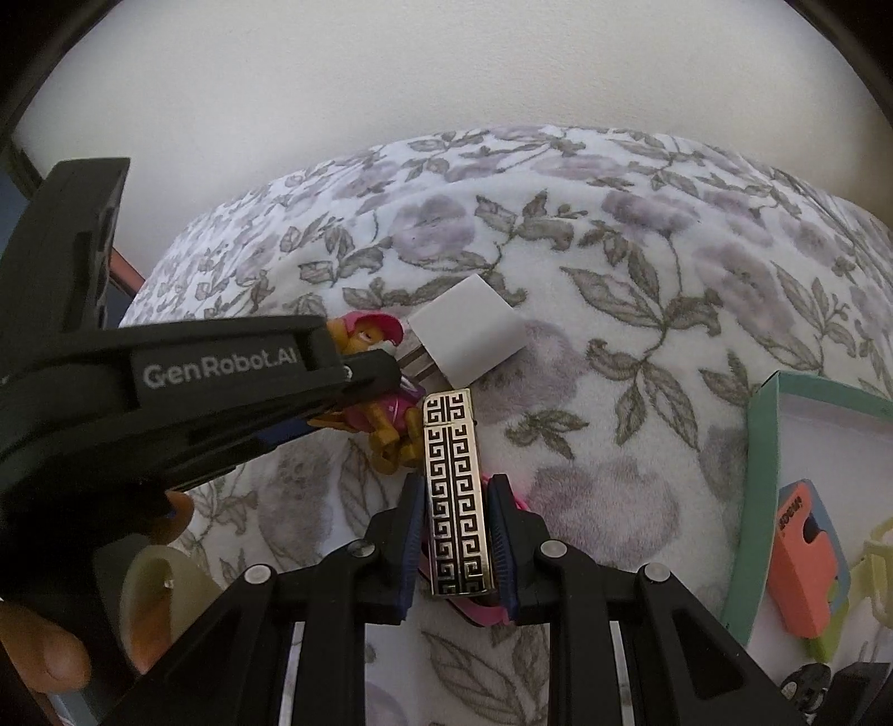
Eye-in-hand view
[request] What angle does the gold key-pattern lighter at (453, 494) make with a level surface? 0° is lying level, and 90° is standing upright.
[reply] 10°
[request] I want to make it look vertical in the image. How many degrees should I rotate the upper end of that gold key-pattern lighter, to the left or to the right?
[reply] turn it 4° right
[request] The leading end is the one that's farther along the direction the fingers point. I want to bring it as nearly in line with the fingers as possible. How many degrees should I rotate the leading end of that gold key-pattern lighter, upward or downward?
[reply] turn it 38° down
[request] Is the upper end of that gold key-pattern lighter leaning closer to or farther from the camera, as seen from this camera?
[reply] farther
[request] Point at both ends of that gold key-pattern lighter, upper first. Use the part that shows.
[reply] (446, 390) and (460, 597)
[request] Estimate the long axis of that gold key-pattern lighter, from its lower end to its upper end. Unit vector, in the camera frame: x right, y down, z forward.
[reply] [-0.05, -0.74, 0.67]
